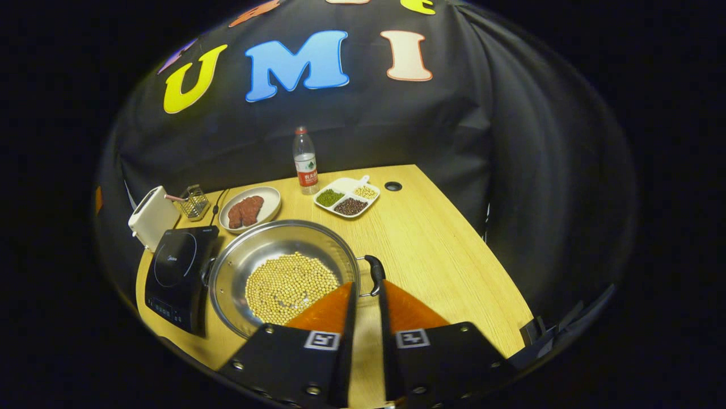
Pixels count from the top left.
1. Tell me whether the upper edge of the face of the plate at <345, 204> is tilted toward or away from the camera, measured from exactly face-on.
away
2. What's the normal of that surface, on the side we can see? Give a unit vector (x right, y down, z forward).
[-0.05, -0.76, -0.65]
